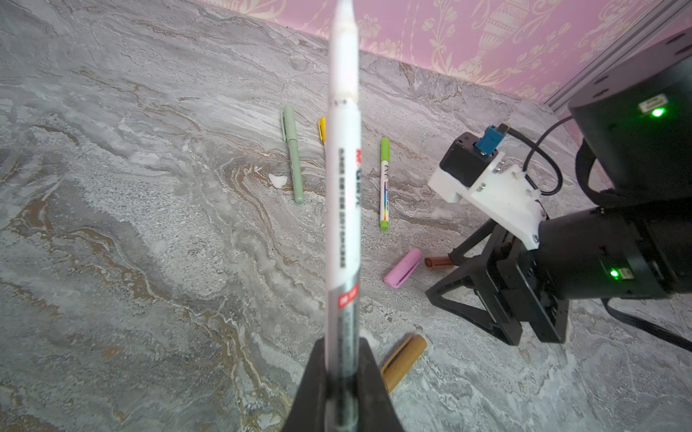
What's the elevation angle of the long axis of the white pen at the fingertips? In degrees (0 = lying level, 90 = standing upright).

35 degrees.

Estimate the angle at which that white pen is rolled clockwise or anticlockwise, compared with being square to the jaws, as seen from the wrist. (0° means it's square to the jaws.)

Clockwise by 1 degree.

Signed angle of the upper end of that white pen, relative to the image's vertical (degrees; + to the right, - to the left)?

1

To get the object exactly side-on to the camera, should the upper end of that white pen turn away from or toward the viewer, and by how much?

Turn it away from the viewer by 11 degrees.

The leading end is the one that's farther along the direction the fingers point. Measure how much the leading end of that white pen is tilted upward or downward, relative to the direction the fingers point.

Upward by 69 degrees.

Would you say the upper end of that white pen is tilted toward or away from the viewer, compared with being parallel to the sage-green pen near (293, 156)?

Toward the viewer.

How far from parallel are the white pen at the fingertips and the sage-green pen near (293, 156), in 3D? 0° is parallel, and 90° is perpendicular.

34 degrees.

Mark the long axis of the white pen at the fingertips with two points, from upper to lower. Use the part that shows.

(345, 0) and (341, 431)

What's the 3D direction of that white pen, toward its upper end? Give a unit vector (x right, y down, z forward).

x=0.01, y=-0.99, z=-0.12

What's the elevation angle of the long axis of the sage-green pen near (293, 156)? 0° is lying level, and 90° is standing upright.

0 degrees.

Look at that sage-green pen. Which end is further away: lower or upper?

The upper end.

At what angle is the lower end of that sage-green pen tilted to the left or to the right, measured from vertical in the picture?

To the right by 9 degrees.

